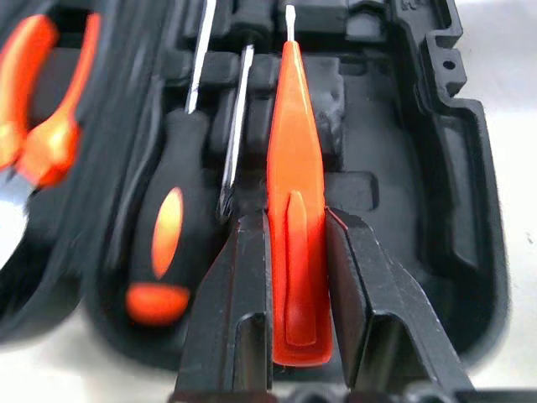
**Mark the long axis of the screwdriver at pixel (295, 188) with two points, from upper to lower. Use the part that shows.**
(290, 5) and (300, 365)

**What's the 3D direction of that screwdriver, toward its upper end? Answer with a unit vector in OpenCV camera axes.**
(0.00, -0.95, 0.32)

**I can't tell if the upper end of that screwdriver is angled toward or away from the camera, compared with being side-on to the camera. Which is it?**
away from the camera

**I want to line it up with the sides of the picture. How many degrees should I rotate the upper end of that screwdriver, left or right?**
turn it 2° right

